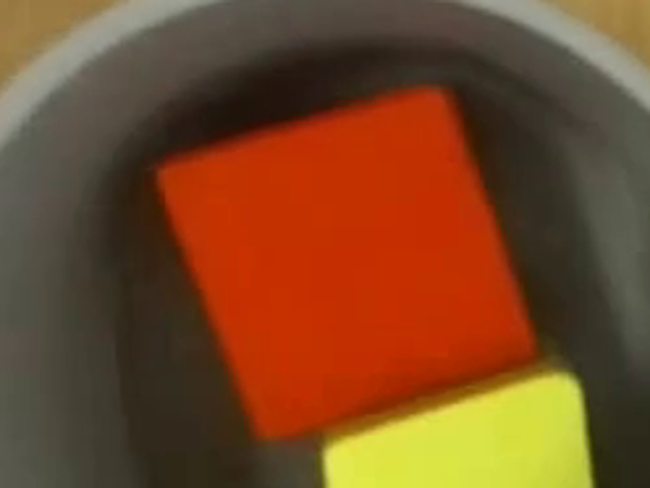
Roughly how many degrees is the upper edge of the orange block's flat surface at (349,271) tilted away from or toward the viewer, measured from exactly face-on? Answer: 7° toward the viewer
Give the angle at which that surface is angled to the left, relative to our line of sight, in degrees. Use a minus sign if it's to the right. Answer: 5
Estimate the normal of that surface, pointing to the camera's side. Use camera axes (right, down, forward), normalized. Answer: x=-0.10, y=0.10, z=-0.99
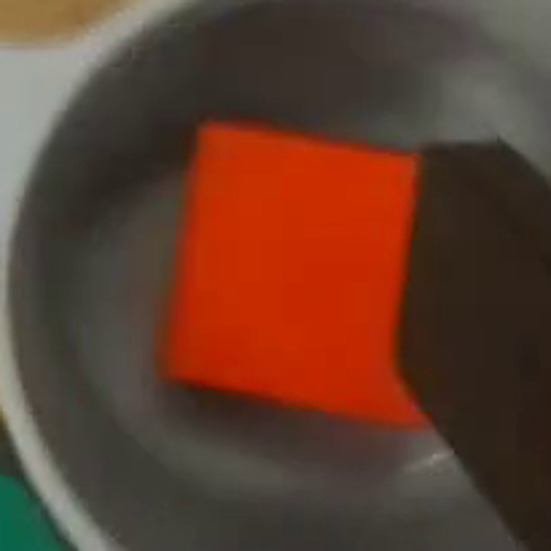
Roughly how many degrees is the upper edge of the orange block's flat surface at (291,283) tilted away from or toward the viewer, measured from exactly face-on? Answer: 7° toward the viewer
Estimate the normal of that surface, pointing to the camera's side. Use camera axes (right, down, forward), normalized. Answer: x=0.12, y=0.12, z=-0.98
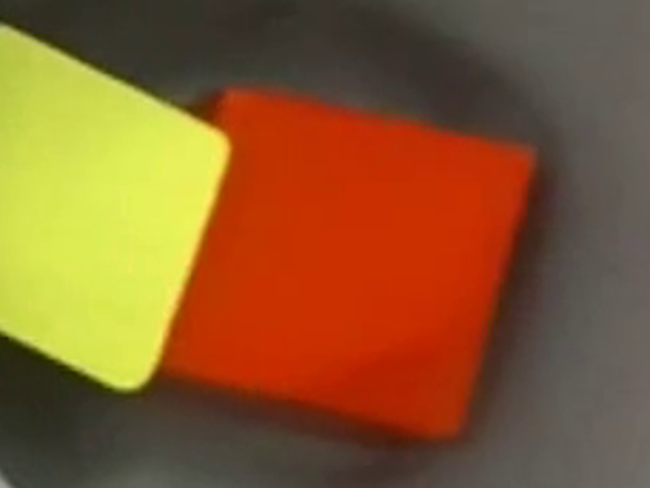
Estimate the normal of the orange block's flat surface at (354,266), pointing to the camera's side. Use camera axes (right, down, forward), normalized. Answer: x=0.38, y=-0.01, z=-0.92
